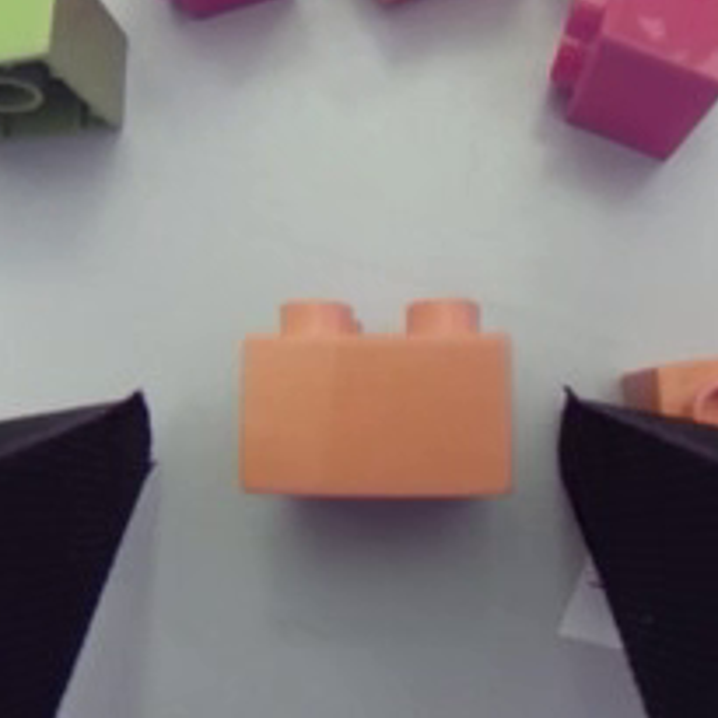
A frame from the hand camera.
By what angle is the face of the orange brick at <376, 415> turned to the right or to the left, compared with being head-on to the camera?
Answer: left by 3 deg
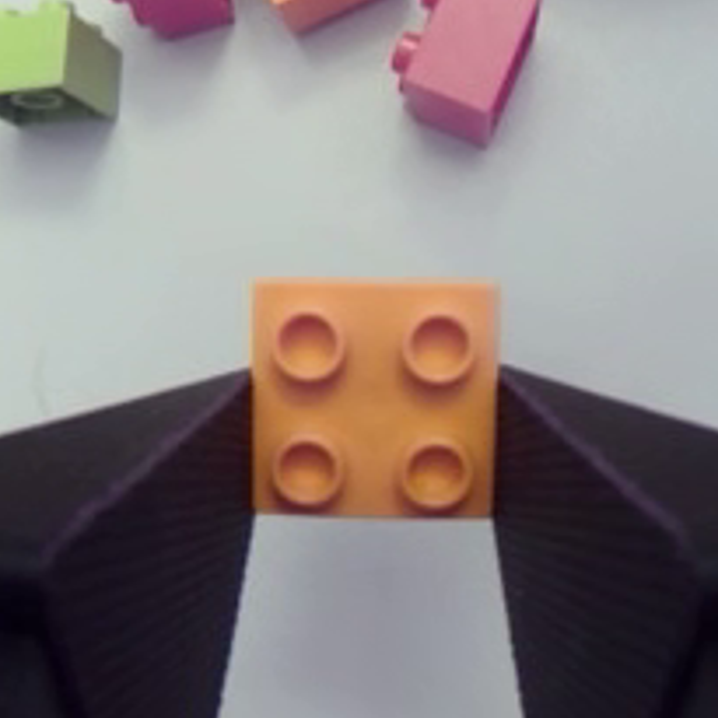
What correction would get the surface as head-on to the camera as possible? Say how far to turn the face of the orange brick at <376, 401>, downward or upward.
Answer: turn it down by 5 deg
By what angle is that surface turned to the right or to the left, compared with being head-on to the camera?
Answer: left by 2 deg
